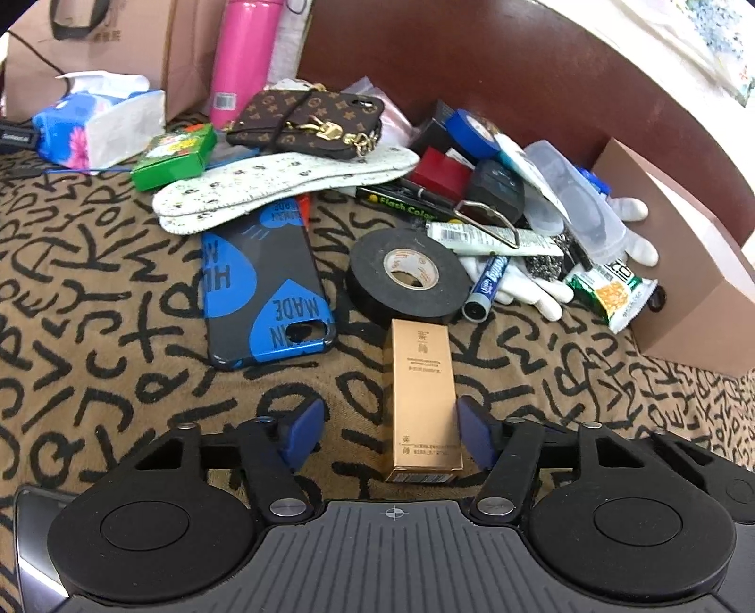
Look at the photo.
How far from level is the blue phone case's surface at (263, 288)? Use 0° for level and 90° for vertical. 5°.
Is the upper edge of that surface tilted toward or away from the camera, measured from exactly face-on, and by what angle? 38° away.
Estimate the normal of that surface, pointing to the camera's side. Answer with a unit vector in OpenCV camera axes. (0.21, -0.57, -0.79)
